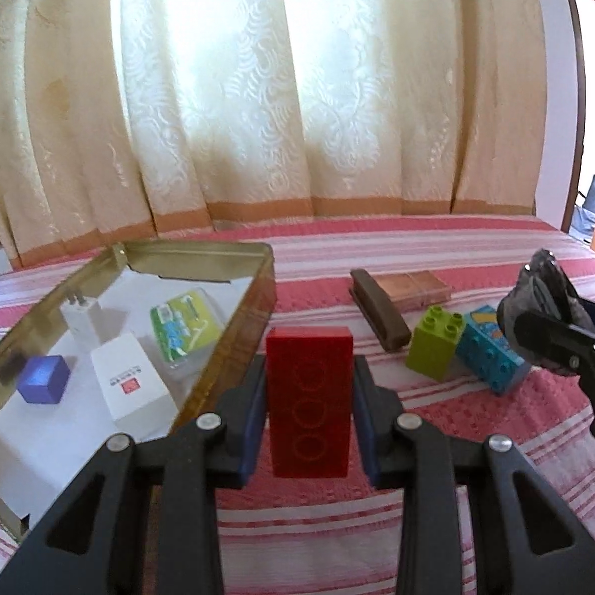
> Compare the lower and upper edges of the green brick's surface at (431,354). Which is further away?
lower
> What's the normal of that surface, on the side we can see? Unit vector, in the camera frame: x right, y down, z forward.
[-0.60, 0.44, -0.67]
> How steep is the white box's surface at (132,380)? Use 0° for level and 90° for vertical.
1°
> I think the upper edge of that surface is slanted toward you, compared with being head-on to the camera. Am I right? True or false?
false
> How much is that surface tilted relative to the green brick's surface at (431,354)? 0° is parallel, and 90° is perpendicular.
90°
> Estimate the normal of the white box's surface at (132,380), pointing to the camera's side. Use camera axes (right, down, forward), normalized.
[-0.02, -0.84, -0.55]
